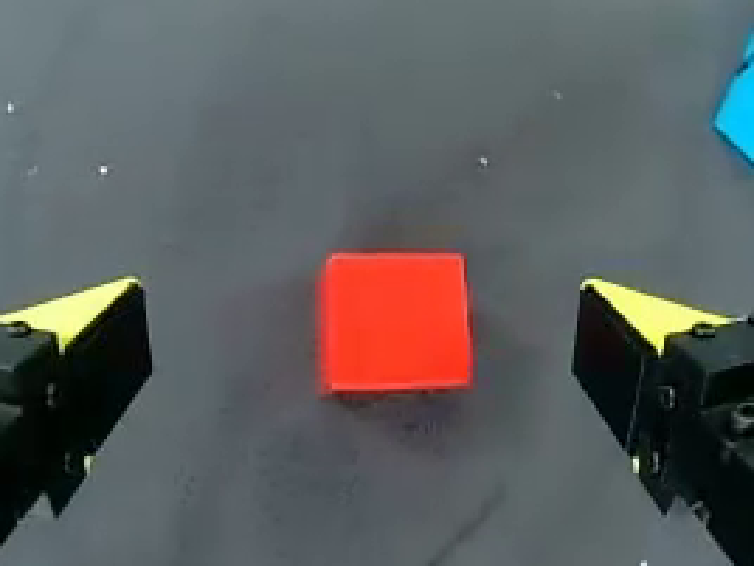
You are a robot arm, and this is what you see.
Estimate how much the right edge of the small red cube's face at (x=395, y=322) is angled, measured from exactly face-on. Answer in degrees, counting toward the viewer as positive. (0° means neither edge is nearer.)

-11

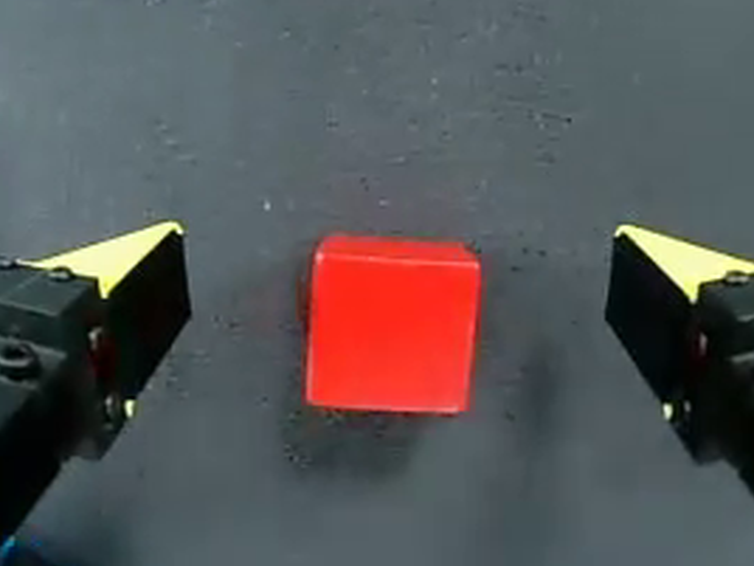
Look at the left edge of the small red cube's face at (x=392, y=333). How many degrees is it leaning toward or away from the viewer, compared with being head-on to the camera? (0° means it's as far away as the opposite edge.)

Toward by 3°.

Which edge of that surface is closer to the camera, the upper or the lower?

Upper.

